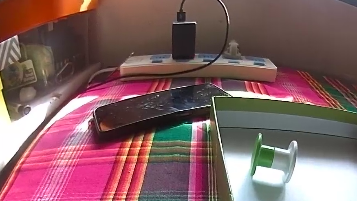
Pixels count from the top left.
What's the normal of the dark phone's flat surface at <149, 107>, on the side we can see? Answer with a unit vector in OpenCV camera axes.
(-0.03, -0.92, -0.39)
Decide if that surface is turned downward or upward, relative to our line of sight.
Up.
